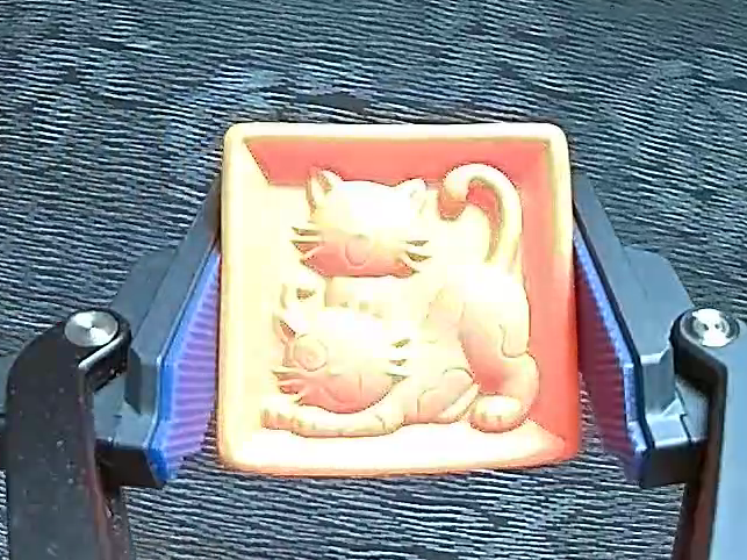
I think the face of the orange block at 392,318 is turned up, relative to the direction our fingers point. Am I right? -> yes
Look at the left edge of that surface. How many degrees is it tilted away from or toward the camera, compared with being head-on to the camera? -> toward the camera by 2 degrees
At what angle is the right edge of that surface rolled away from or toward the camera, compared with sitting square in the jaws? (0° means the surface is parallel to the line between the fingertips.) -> away from the camera by 1 degree
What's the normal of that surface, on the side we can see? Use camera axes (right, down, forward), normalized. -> (0.01, -0.03, -1.00)
